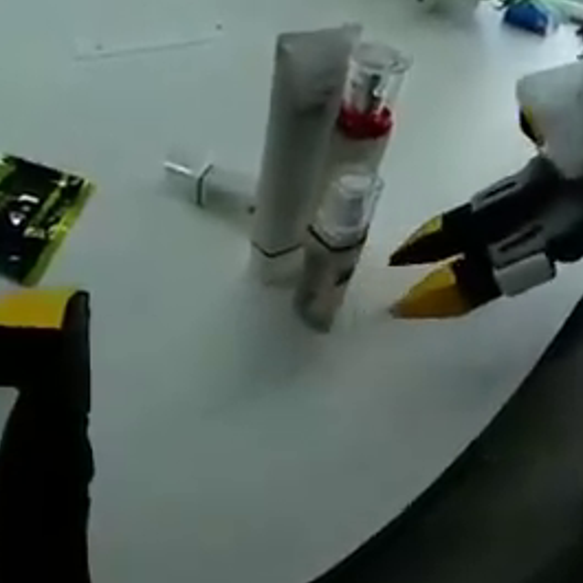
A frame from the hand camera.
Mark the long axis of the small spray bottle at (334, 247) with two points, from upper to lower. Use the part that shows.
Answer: (358, 166) and (309, 327)
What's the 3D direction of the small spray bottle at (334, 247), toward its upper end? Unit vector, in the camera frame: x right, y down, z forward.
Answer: (0.17, -0.67, -0.72)
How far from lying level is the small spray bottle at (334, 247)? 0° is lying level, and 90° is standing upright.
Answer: 85 deg.
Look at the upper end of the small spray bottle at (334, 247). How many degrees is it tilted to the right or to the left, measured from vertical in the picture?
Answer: Right by 17 deg.
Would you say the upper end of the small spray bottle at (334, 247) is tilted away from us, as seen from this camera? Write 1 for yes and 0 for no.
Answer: 0
